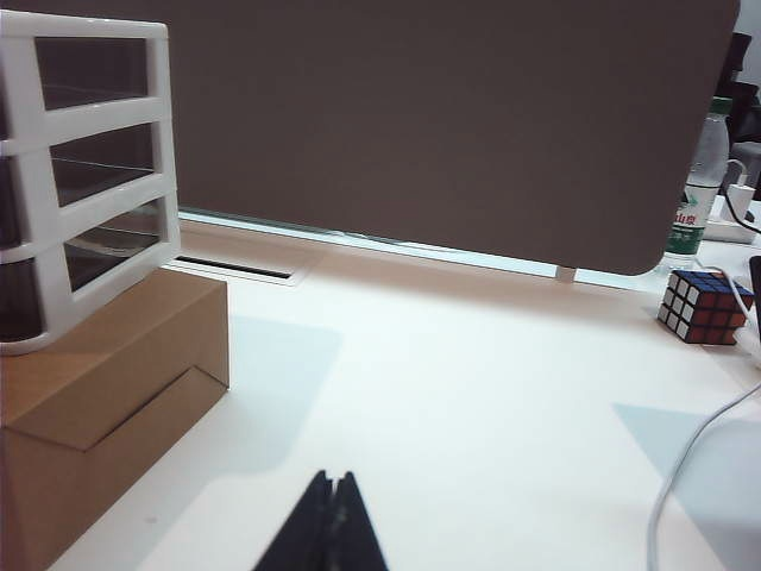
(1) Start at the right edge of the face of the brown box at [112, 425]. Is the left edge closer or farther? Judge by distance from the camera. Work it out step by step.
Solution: Normal (right, down, forward): [0.95, 0.19, -0.24]
Result: closer
